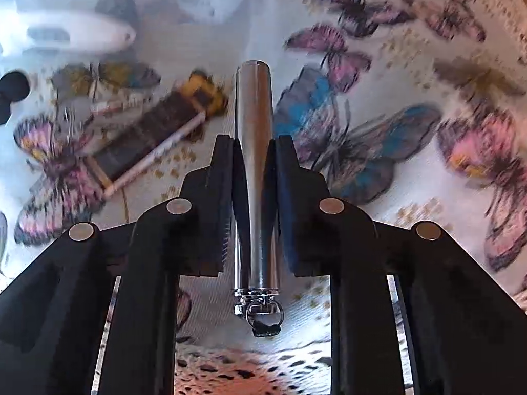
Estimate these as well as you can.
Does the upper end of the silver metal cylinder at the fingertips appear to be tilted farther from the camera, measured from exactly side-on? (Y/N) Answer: Y
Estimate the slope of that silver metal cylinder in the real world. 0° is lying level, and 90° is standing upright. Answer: 0°.
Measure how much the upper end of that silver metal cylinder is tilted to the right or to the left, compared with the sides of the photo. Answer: 2° left.
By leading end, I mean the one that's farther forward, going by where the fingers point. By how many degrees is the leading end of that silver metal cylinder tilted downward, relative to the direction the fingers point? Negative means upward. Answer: -33
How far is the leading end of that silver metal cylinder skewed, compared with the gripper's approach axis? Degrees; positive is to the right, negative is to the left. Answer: -1
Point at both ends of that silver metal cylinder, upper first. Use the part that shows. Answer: column 252, row 61 and column 259, row 324
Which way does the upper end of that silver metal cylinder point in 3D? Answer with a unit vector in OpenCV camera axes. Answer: (-0.04, -0.94, 0.33)
